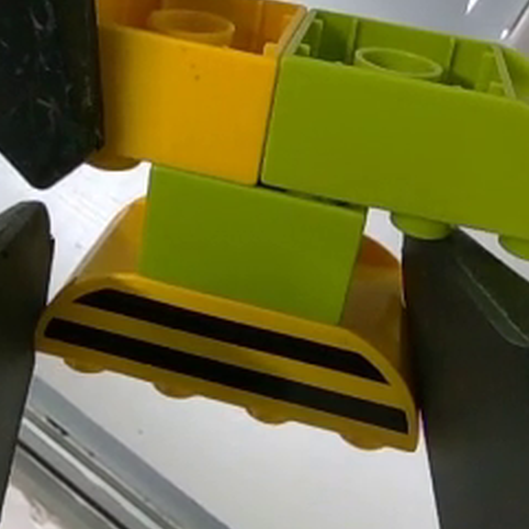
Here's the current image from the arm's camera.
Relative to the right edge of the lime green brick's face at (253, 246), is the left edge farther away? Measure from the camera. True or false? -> true
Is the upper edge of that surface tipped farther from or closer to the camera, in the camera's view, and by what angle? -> closer to the camera by 26°
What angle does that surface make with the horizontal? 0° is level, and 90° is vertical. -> 16°
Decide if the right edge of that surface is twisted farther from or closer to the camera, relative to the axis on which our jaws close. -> closer to the camera
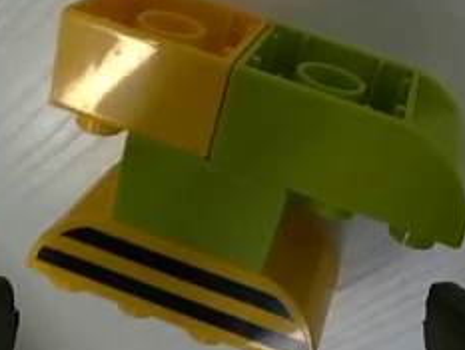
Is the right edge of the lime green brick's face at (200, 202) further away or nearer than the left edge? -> nearer
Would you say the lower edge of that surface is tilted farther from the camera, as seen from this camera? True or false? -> true
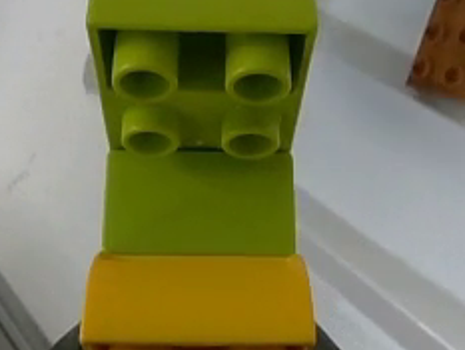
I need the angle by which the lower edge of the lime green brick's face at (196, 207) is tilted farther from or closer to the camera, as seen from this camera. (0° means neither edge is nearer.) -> closer to the camera by 22°
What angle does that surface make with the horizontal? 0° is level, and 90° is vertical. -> 46°
